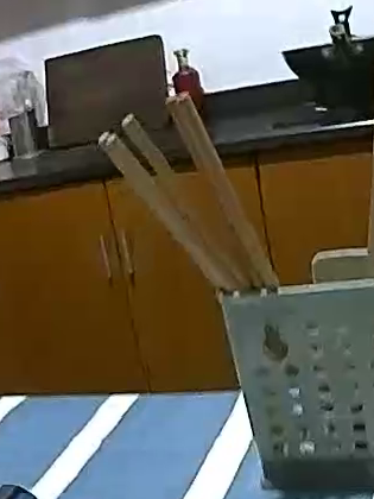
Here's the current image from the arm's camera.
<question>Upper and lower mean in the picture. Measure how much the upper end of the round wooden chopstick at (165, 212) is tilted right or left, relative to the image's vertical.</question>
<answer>left by 39°</answer>
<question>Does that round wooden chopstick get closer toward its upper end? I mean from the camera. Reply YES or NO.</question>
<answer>YES</answer>
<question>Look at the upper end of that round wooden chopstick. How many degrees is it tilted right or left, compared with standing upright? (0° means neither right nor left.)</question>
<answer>left by 28°</answer>
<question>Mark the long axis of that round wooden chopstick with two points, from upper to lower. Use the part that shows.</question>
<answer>(103, 134) and (228, 289)</answer>
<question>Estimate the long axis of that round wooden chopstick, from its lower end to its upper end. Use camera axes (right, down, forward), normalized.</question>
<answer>[-0.60, -0.72, -0.34]</answer>
